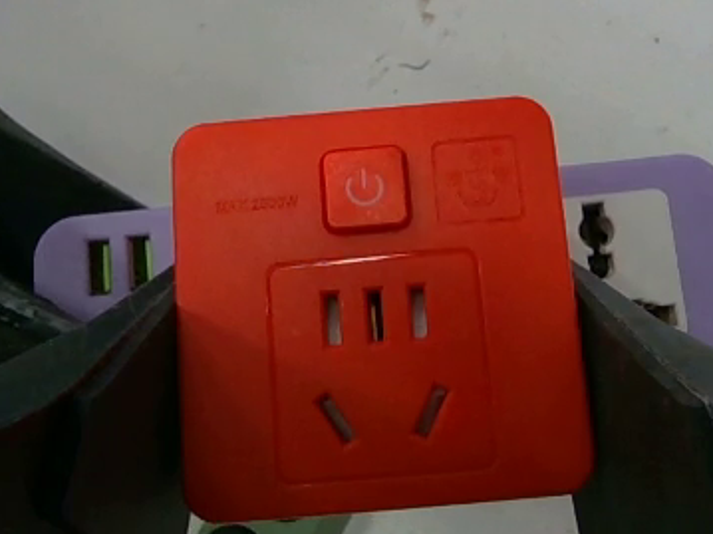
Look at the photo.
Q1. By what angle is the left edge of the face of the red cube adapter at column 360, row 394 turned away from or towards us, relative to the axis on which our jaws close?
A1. 0°

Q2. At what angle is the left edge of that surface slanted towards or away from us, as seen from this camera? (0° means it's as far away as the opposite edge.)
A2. 2° away

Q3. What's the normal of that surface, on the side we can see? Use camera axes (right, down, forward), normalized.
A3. x=-0.05, y=-0.09, z=-0.99

